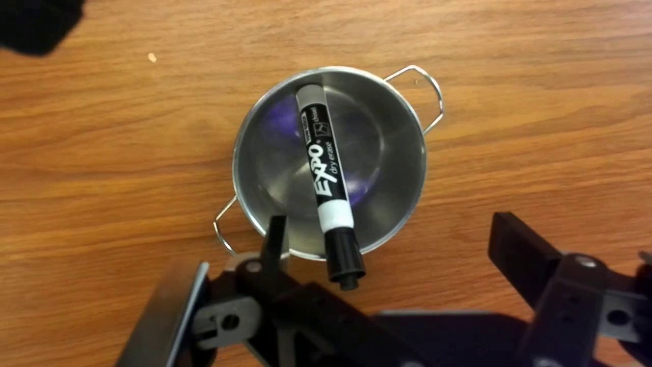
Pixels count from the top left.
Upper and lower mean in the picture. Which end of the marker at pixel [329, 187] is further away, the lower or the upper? upper
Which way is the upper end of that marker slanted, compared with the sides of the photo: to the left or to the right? left
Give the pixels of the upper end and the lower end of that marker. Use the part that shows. [308, 84] and [349, 290]
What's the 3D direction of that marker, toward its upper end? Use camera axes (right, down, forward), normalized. [-0.17, -0.88, 0.45]
